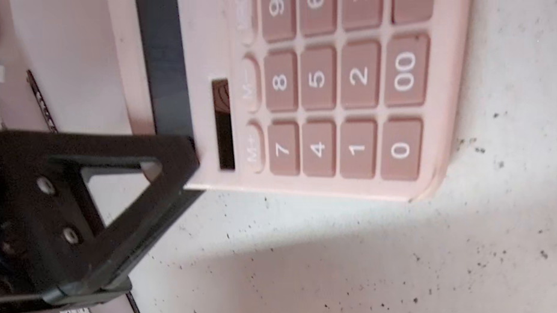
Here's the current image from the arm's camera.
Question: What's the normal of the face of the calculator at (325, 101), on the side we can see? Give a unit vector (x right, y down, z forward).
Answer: (-0.63, 0.03, -0.78)

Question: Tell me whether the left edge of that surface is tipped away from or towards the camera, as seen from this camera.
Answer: away

